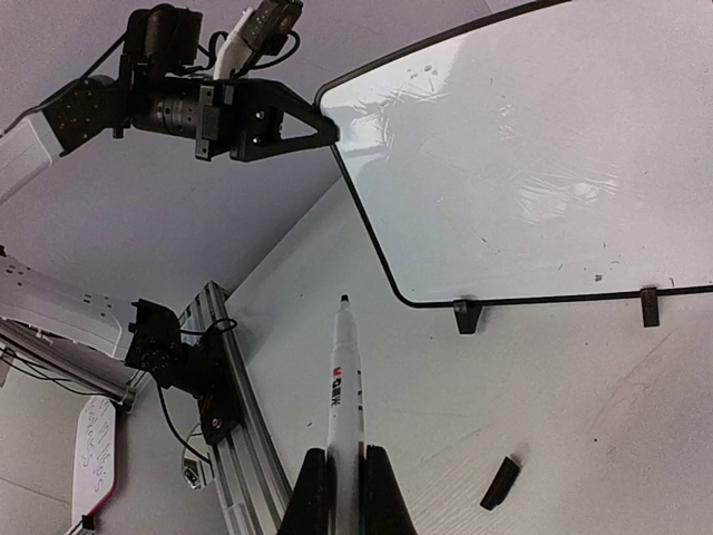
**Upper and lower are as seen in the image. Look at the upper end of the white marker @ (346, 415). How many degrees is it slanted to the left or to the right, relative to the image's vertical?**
1 degree right

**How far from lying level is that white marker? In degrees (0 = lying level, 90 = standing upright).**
18 degrees

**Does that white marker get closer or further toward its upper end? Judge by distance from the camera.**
Further

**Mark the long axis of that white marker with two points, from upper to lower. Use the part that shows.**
(348, 295) and (344, 534)

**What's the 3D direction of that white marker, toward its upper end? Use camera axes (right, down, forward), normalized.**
[-0.01, -0.45, 0.89]

